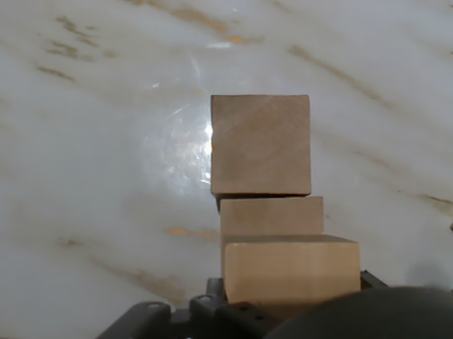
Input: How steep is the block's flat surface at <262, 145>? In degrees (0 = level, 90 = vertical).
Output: 1 deg.
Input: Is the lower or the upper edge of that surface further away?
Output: Upper.
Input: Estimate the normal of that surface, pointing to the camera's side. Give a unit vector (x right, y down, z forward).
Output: (-0.01, -0.14, -0.99)
